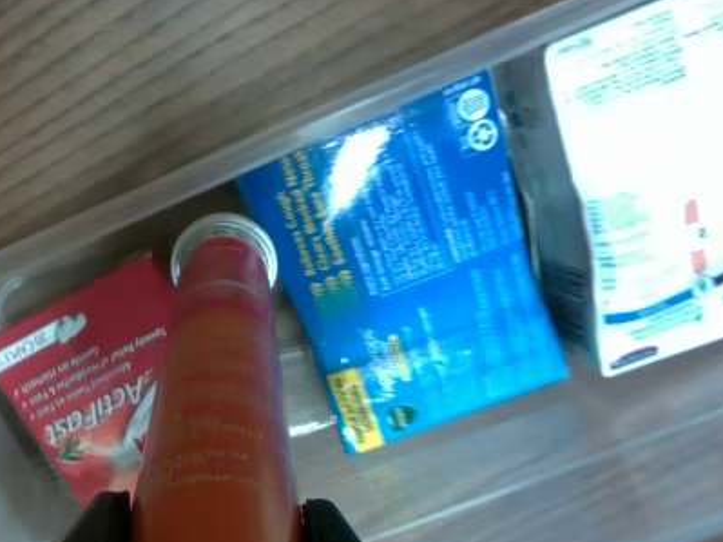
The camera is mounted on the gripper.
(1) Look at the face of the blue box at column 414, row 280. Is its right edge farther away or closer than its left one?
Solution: Farther away.
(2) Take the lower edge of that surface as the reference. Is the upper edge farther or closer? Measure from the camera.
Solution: Closer.
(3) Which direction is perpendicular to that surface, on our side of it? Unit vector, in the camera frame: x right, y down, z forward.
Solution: (0.20, 0.22, -0.96)
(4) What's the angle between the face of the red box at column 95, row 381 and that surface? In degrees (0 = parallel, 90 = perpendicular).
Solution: 3°.
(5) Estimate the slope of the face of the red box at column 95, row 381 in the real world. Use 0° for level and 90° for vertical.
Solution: 4°.
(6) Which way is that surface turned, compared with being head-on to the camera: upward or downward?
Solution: Downward.
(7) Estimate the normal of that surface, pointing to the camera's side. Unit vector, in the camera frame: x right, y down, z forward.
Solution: (0.23, 0.17, -0.96)
